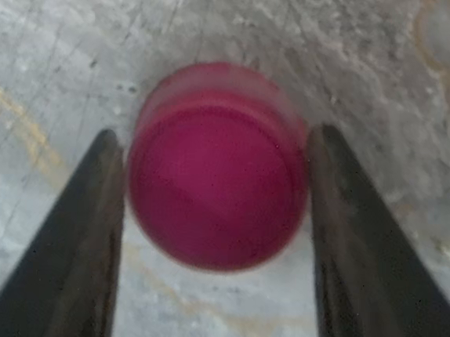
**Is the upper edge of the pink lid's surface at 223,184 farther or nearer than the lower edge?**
Nearer

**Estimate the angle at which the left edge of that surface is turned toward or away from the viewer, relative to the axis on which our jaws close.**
Away from the viewer by 2 deg

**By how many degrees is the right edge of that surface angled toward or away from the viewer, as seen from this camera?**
Toward the viewer by 3 deg

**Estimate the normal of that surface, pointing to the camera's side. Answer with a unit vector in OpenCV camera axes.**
(-0.04, 0.52, -0.86)

